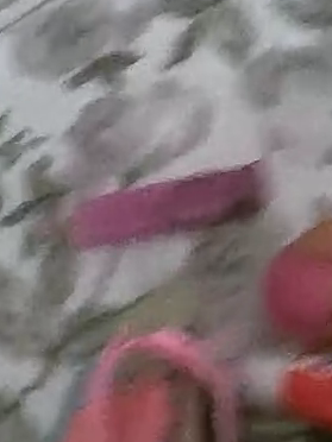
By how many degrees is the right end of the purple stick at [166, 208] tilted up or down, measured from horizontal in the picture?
Up by 12°

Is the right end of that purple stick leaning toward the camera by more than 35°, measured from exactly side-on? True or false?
False

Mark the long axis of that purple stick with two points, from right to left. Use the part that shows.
[266, 187] and [66, 230]

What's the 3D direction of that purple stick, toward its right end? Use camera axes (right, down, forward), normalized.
x=0.93, y=-0.19, z=-0.33

